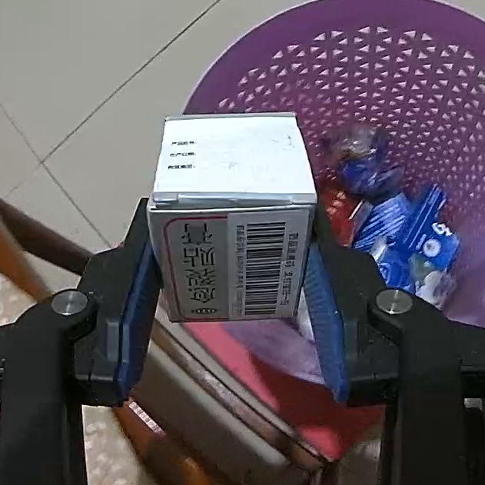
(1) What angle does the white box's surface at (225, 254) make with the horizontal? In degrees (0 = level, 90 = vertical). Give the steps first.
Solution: Normal (right, down, forward): (0.04, 0.75, -0.66)
Up: (-0.16, -0.24, -0.96)
Result: 64°
